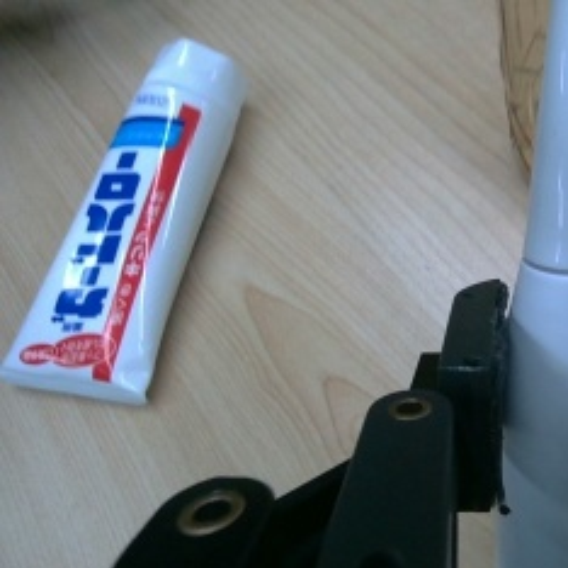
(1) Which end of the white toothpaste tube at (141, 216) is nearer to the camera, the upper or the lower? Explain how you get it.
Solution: Ends: lower (69, 395); upper (210, 48)
Axis, upper to lower (right, down, forward): [-0.28, 0.95, -0.16]
Result: lower
